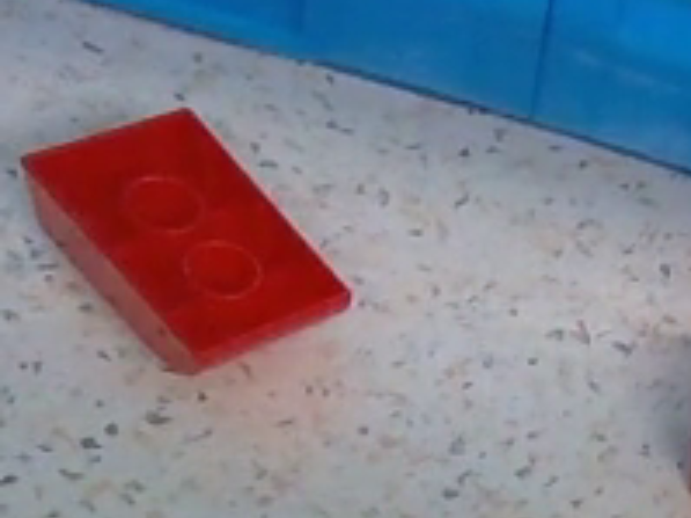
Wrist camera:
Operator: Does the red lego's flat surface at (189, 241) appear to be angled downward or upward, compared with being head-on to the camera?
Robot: Up.
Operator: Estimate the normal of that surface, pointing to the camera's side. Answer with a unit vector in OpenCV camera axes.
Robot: [0.05, -0.56, -0.83]
